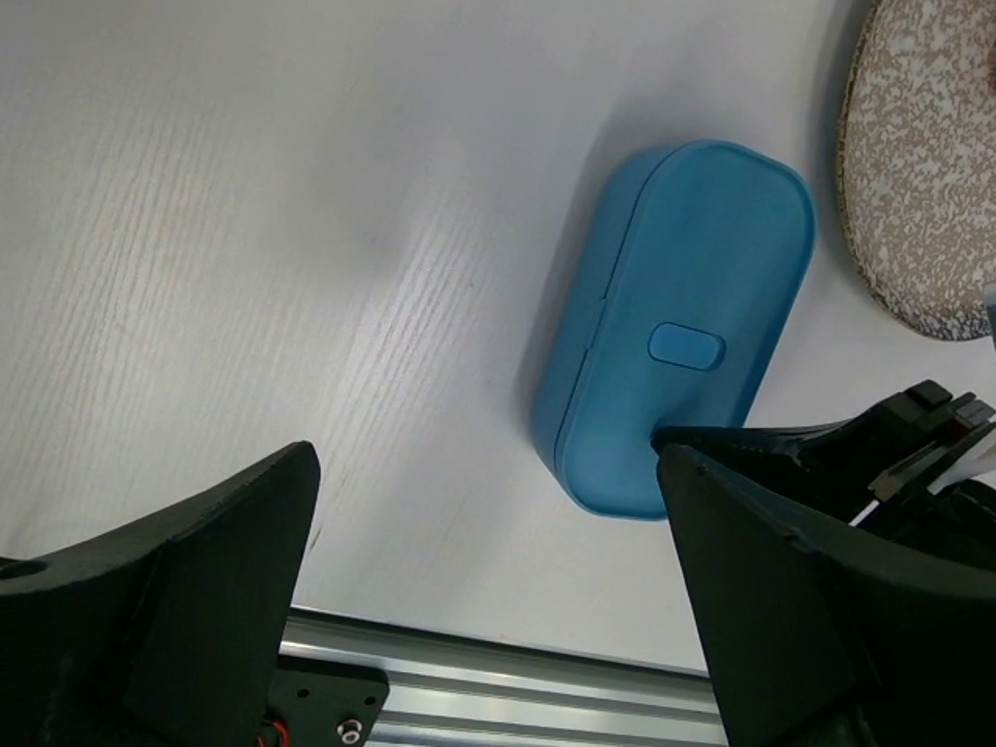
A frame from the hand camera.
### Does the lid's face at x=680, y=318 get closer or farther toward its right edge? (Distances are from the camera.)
farther

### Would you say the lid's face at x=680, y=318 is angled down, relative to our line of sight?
yes

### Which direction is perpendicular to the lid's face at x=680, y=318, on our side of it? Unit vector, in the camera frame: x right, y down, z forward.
[0.30, 0.31, -0.90]

